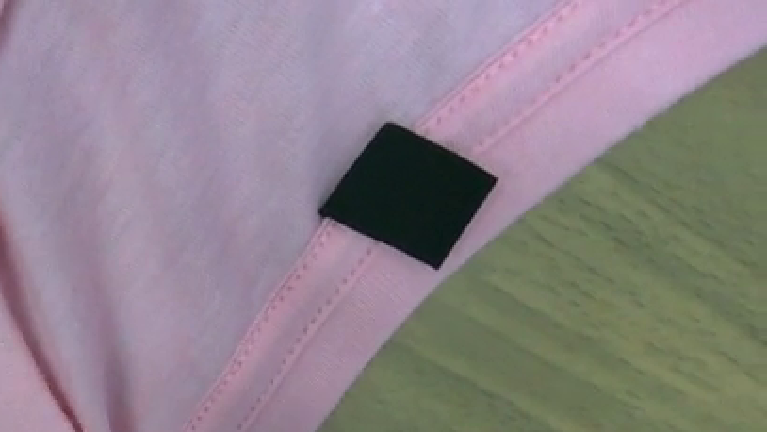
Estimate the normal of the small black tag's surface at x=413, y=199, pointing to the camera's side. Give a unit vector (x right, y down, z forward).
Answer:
x=0.19, y=0.19, z=-0.96
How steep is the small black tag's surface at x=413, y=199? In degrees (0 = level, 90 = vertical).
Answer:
3 deg
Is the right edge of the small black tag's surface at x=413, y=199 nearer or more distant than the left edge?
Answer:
more distant
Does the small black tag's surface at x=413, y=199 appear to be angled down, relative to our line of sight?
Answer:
yep
